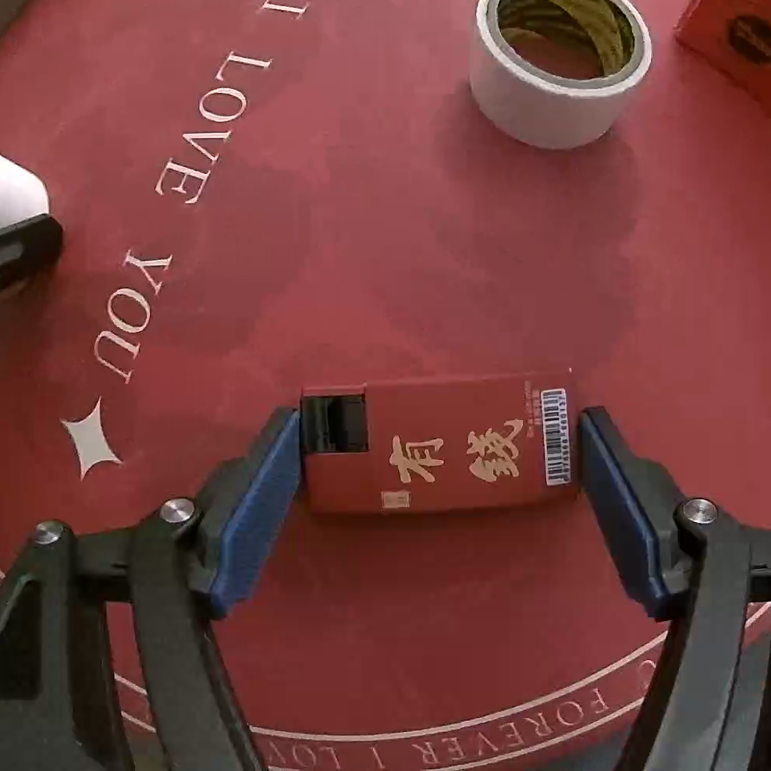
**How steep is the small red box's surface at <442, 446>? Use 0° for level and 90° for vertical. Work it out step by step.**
Normal (right, down, forward): x=-0.12, y=-0.05, z=-0.99
Up: x=-0.11, y=0.03, z=-0.99
Result: 4 deg

